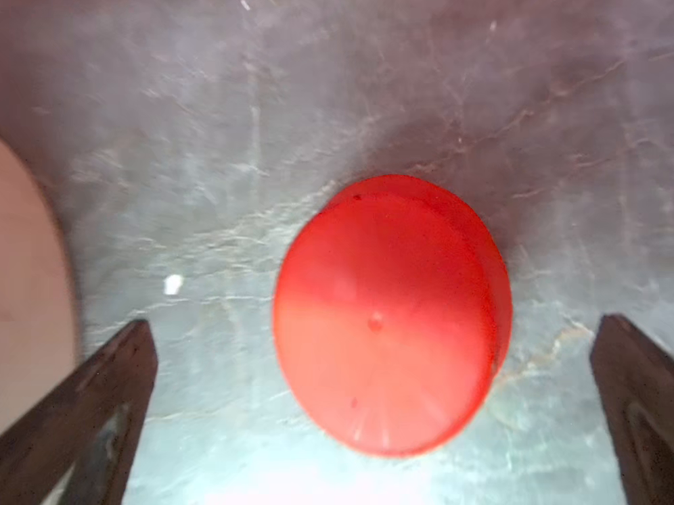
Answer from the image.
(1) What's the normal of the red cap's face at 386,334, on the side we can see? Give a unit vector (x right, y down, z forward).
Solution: (-0.31, 0.17, -0.93)
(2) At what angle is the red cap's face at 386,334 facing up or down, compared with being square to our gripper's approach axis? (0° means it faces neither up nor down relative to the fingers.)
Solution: 34° up.
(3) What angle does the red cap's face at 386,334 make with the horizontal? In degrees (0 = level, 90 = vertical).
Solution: 1°.
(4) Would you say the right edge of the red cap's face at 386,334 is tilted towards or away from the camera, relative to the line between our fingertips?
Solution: Towards.
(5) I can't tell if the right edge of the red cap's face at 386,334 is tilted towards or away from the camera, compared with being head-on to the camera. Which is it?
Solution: Towards.
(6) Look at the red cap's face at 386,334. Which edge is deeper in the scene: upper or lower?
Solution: Lower.
